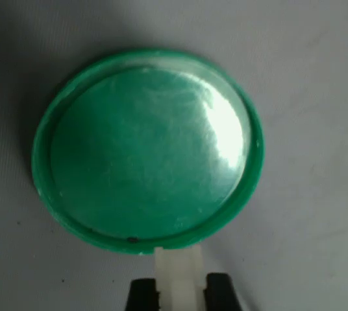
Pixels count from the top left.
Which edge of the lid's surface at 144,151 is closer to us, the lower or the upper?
The upper edge
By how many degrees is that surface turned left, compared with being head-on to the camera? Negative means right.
-6
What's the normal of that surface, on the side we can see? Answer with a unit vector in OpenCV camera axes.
(0.15, 0.48, -0.87)
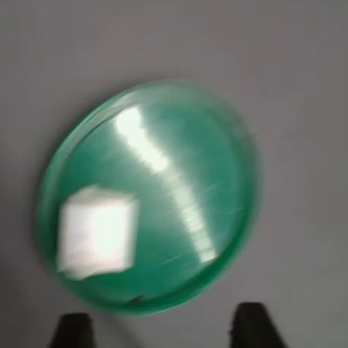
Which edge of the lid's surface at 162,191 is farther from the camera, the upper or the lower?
The lower edge
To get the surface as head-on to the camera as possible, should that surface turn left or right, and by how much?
Turn it left by 21°
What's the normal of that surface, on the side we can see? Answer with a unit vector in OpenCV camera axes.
(0.38, 0.18, -0.91)
